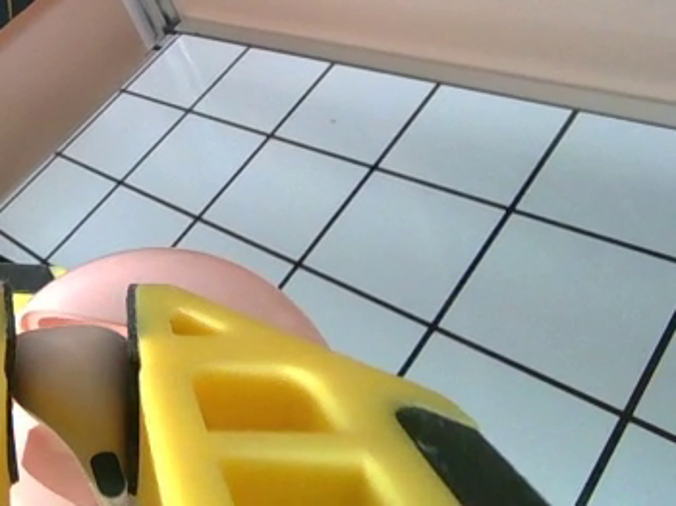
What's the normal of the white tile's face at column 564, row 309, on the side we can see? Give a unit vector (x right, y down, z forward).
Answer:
[-0.24, -0.61, -0.76]
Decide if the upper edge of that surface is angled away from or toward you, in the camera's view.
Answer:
away
